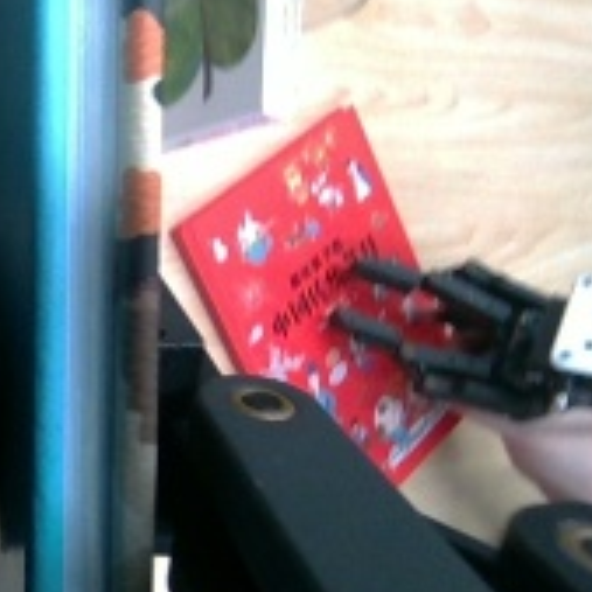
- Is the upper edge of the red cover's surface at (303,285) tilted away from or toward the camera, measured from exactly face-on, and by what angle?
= away by 2°
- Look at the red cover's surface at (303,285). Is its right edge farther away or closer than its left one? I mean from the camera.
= farther away
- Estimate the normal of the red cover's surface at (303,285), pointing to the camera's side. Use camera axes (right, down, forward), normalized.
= (0.74, -0.01, -0.67)
